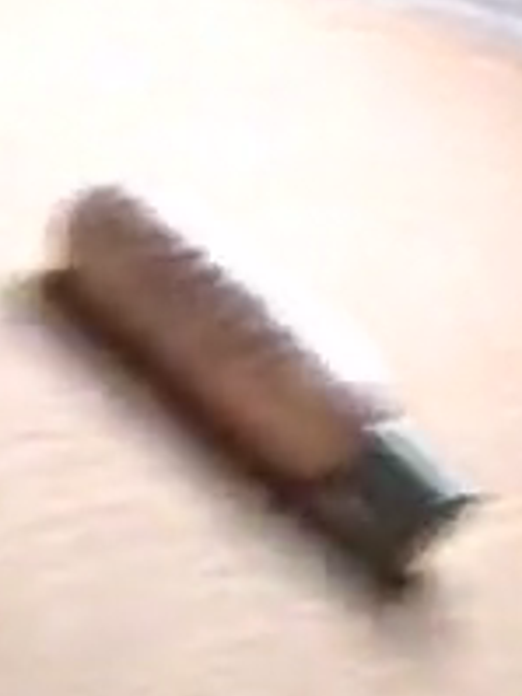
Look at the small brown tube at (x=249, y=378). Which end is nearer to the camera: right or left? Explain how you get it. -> Ends: right (x=432, y=546); left (x=60, y=217)
Axis, left to right (right, down, forward): [0.73, 0.66, -0.17]
Result: The right end
